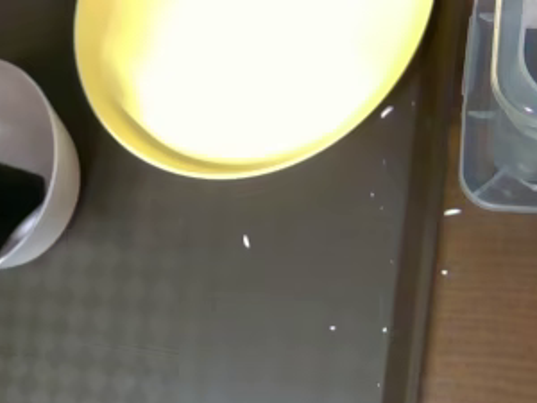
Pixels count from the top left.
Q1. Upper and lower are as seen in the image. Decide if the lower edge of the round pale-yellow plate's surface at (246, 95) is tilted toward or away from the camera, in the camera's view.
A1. Toward the camera

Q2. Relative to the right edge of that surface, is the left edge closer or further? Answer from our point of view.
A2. Further

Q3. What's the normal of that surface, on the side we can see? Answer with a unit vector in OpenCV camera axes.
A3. [-0.19, -0.22, -0.96]

